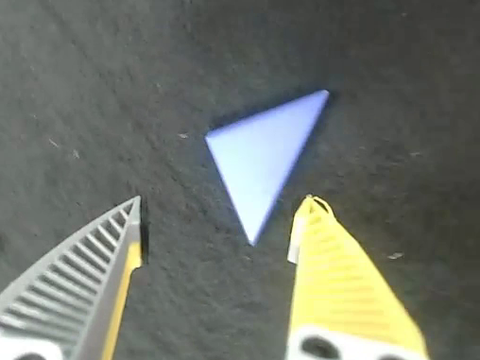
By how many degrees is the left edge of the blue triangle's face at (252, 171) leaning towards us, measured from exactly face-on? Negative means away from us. -9
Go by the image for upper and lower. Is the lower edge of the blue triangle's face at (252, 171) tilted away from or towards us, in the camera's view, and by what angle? Away by 23 deg.
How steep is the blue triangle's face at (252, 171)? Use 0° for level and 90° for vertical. 7 deg.
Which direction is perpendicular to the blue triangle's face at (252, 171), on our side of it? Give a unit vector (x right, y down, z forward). (-0.17, 0.40, -0.90)
